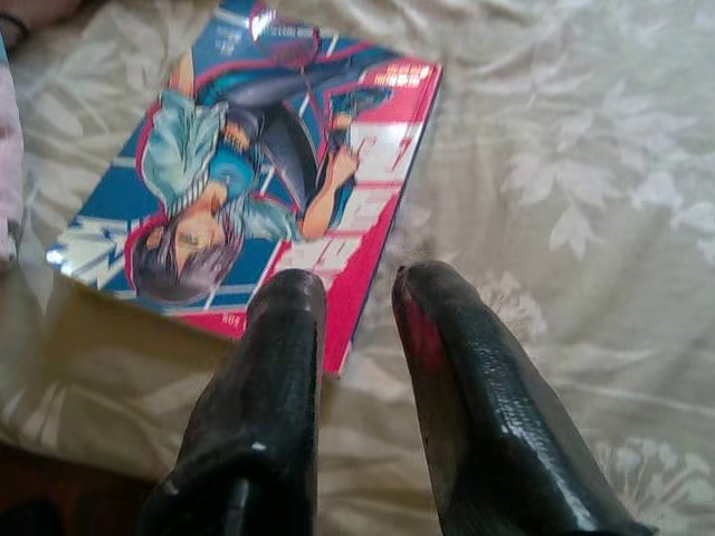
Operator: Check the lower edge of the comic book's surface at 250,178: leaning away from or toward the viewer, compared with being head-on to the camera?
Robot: toward
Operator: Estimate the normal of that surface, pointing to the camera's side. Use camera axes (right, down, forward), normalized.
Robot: (0.14, -0.36, -0.92)
